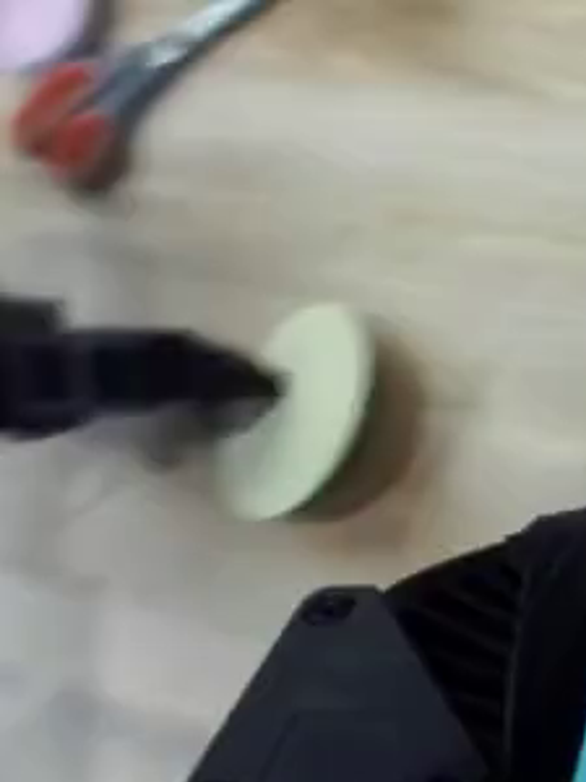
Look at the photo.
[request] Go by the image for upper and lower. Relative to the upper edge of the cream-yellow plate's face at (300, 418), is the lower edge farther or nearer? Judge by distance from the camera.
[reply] nearer
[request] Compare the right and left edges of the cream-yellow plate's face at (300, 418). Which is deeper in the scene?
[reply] the left edge
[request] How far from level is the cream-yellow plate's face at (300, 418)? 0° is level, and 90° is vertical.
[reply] 12°
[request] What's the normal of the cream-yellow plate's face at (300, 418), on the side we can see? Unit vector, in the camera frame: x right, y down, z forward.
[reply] x=-0.77, y=-0.25, z=-0.58
